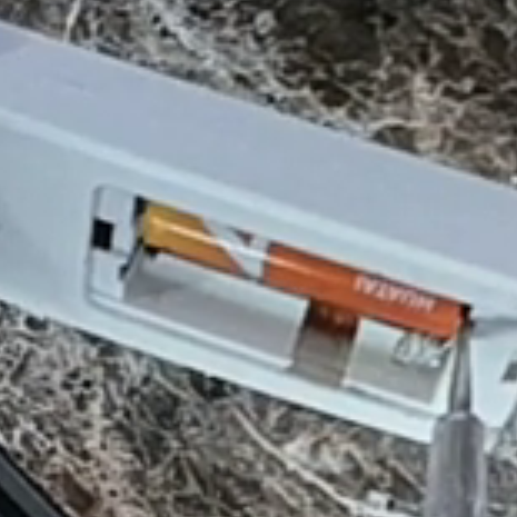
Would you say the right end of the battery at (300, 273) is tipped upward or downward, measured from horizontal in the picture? downward
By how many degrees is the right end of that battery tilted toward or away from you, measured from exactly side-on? toward me by 3 degrees
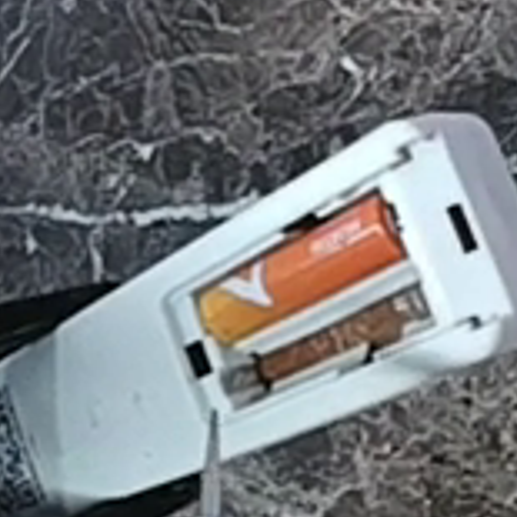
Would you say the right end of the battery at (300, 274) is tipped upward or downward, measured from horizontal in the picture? upward
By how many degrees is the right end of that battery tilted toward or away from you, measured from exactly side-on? toward me by 42 degrees
